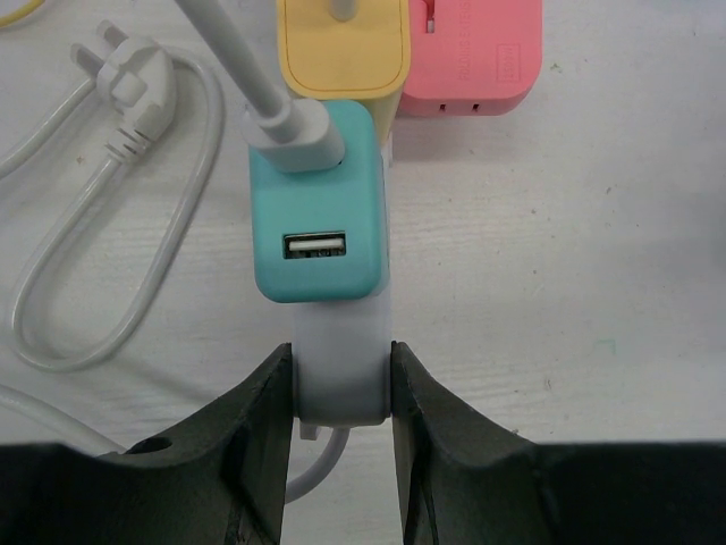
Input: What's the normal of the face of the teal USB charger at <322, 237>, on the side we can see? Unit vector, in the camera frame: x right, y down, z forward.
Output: [0.01, 0.04, -1.00]
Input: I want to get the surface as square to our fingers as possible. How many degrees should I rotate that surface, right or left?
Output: Turn it left by 1 deg.
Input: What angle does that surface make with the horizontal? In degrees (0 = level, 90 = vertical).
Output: 8 deg.
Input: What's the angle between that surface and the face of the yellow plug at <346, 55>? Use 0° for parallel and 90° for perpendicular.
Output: 5 deg.
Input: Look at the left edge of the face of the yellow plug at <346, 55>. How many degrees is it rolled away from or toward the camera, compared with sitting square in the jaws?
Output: Away by 2 deg.
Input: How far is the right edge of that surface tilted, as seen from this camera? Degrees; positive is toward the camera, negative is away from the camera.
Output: 5
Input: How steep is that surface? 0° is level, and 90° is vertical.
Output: 9 deg.
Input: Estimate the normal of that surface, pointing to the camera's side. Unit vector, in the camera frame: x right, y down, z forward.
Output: [-0.04, -0.04, -1.00]
